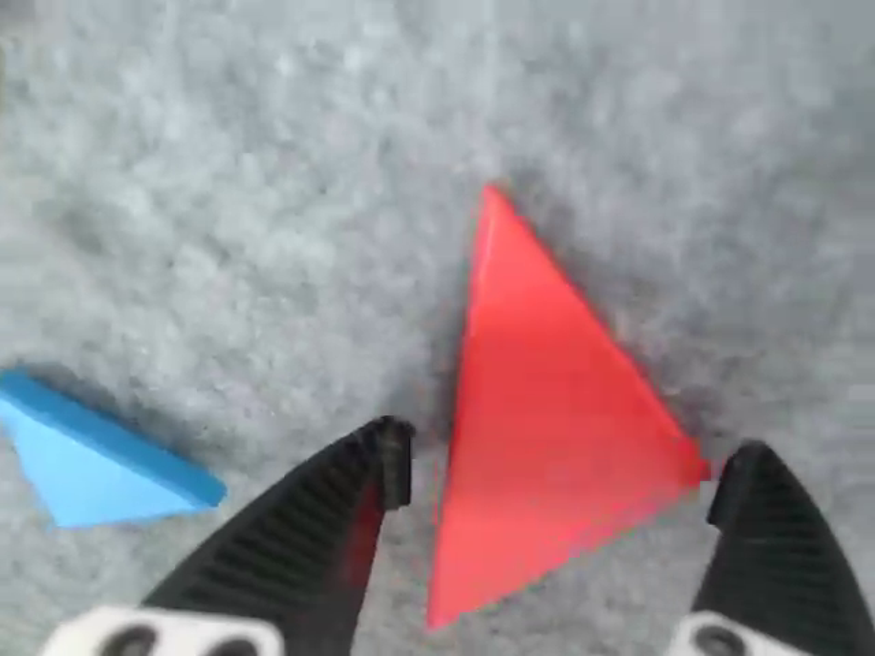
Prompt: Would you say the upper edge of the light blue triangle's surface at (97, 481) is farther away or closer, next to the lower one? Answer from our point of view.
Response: closer

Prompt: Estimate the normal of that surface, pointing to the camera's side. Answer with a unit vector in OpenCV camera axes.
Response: (-0.01, 0.40, -0.92)

